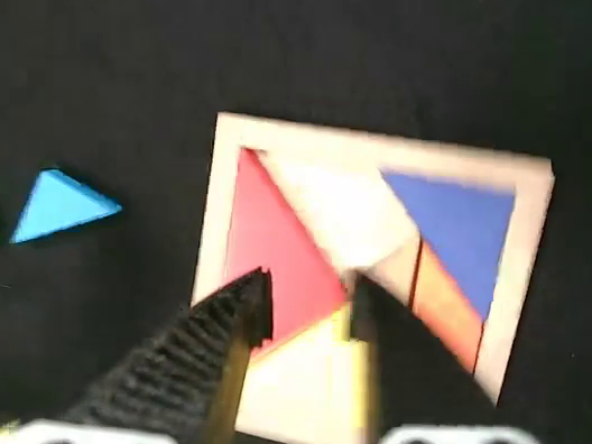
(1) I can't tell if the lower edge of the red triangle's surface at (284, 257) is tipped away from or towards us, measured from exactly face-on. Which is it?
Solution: away
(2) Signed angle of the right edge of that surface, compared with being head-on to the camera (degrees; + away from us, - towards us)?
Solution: -12
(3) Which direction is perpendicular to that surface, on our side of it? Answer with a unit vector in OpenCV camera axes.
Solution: x=-0.17, y=0.21, z=-0.96
